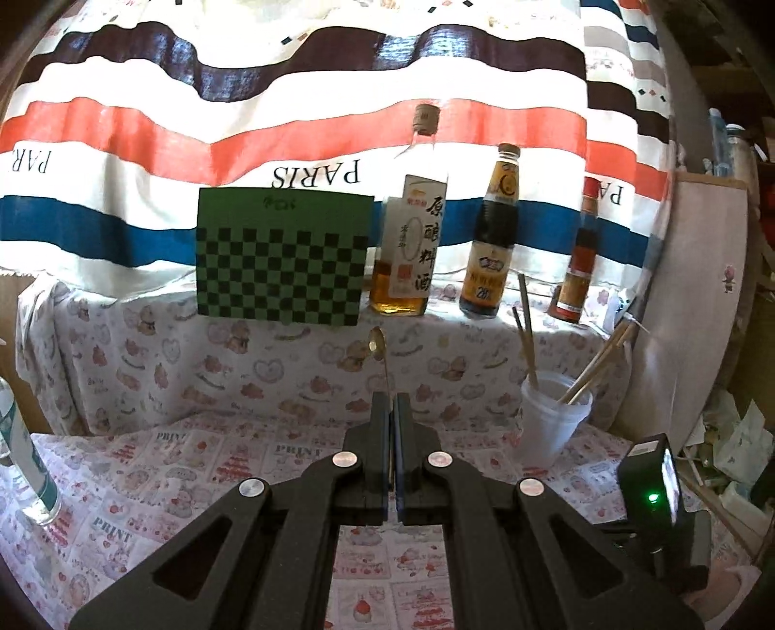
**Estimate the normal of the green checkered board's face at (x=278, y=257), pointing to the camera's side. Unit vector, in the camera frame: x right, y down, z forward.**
(0.18, 0.38, -0.91)

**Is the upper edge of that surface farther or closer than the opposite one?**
closer

